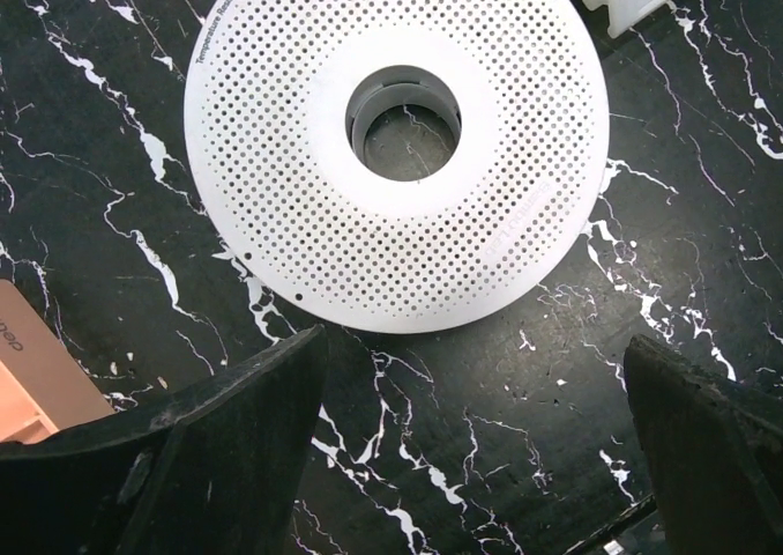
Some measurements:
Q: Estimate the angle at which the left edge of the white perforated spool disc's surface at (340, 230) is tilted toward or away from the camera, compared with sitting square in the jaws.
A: toward by 5°
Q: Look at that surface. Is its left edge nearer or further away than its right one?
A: further away
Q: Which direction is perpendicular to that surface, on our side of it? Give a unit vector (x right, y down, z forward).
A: (-0.08, 0.03, -1.00)
